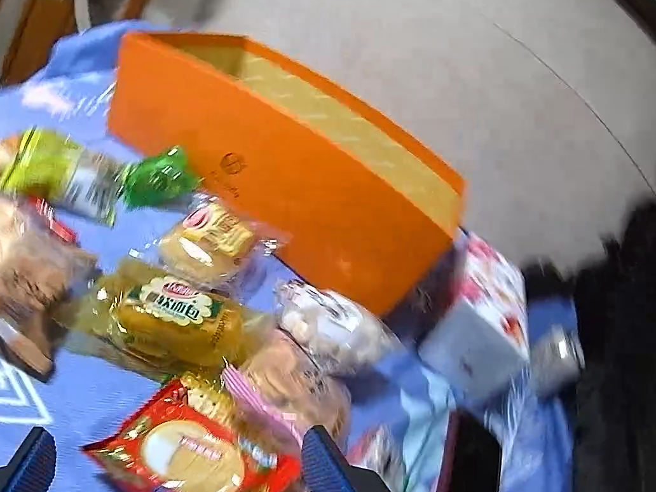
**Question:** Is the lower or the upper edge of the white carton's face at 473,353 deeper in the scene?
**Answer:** lower

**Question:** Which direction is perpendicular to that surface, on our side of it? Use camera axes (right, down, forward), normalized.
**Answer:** x=-0.36, y=0.37, z=-0.86

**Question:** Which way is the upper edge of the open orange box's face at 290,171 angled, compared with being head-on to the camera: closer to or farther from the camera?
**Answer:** closer

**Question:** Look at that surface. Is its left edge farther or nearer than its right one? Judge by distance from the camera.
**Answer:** farther

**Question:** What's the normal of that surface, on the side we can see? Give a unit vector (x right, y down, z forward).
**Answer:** x=-0.38, y=0.37, z=-0.85

